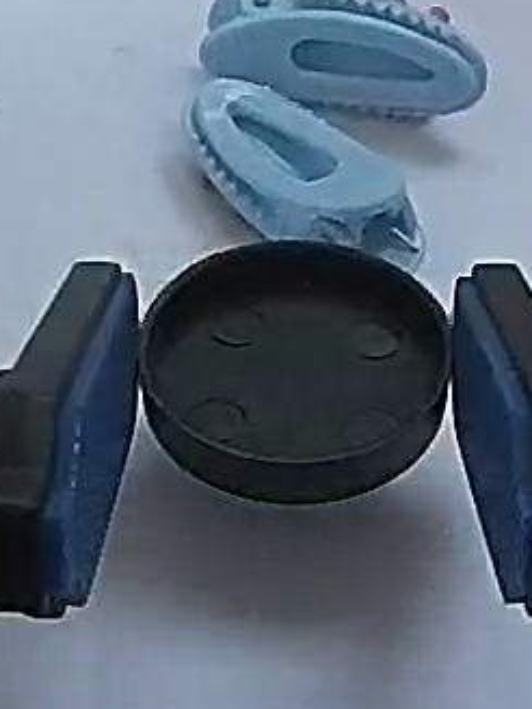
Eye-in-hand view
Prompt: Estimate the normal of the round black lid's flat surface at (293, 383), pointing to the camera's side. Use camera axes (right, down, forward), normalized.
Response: (0.00, -0.54, -0.84)

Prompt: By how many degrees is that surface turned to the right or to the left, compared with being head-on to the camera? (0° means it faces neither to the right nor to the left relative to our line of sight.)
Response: Right by 1°.

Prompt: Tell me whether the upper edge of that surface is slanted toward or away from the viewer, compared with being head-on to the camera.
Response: Away.

